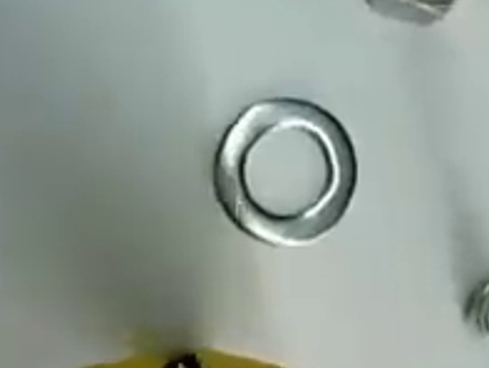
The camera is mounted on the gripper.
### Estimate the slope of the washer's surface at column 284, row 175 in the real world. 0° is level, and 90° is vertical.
0°

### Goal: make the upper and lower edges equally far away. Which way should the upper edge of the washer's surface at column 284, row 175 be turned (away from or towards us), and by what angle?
turn it towards us by 1°

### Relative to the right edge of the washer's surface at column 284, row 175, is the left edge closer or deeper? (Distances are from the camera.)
closer

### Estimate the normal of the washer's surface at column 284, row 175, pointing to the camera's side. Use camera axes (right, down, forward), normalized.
[0.16, 0.01, -0.99]

